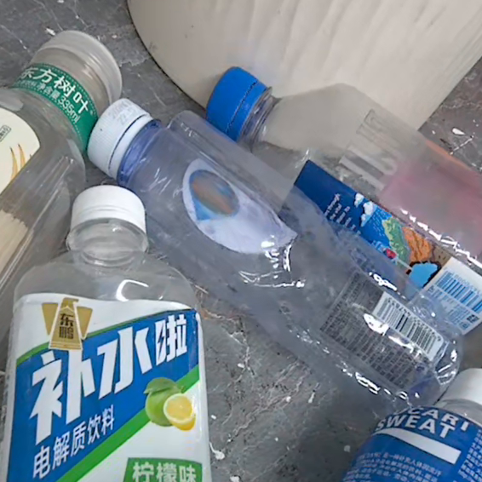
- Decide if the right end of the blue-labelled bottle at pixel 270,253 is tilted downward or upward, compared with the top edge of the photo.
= down
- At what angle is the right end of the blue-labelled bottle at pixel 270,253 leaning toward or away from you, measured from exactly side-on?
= 4° toward
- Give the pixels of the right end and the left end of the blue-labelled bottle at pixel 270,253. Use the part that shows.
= 439,394 and 103,113
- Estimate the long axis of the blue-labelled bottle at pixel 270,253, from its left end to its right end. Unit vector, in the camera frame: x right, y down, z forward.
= x=0.78, y=0.61, z=-0.12
